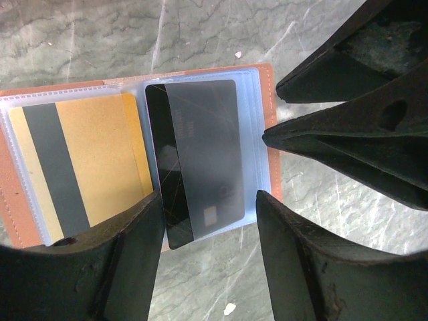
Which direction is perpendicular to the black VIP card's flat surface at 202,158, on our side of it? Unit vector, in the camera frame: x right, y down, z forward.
[0.54, 0.10, -0.84]
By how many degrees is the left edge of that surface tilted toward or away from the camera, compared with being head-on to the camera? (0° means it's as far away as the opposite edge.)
30 deg toward
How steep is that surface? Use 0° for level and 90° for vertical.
11 deg
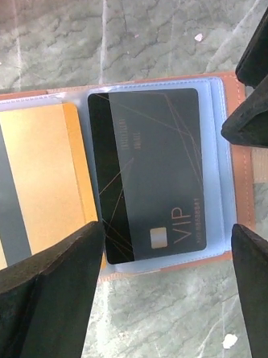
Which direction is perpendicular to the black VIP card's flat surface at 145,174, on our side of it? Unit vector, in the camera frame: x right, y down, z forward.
[0.09, 0.14, -0.99]
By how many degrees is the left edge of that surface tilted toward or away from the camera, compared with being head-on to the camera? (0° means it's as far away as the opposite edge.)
7 deg toward
